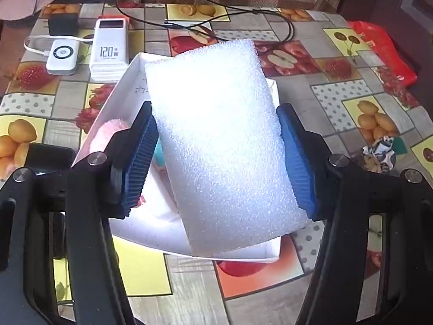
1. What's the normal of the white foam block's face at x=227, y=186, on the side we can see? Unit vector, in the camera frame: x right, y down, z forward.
(0.01, 0.16, -0.99)
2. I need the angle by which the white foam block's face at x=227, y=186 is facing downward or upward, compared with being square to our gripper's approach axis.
up by 31°
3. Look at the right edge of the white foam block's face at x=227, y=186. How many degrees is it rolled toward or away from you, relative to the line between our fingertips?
0°
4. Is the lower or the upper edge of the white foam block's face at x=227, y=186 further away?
lower
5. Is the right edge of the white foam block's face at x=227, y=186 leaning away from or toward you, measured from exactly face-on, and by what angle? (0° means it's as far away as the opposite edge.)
away by 3°
